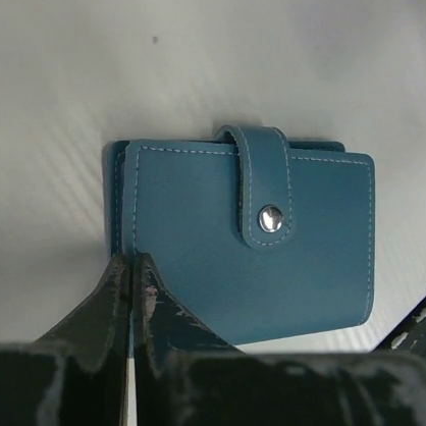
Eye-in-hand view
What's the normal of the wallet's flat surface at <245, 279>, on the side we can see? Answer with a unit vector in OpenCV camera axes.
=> (0.43, 0.08, -0.90)
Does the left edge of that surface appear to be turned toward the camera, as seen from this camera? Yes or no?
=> Yes
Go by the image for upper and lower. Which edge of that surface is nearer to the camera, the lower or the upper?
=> Upper
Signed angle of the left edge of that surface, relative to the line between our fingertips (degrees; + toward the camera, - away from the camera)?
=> 16
